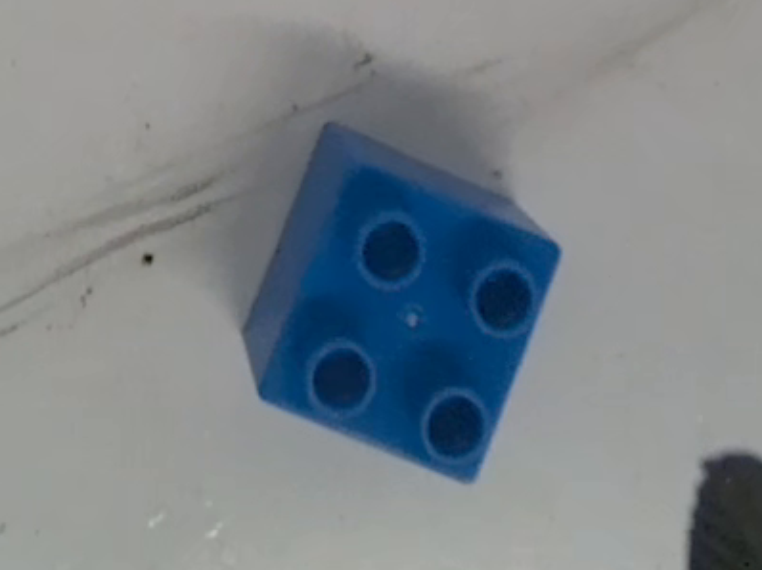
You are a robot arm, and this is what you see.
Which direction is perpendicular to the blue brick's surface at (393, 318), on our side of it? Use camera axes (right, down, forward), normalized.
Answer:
[0.19, 0.37, -0.91]
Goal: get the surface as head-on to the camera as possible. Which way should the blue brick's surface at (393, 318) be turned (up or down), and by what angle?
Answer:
Turn it up by 23 deg
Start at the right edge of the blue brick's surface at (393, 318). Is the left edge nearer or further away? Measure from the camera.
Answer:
Nearer
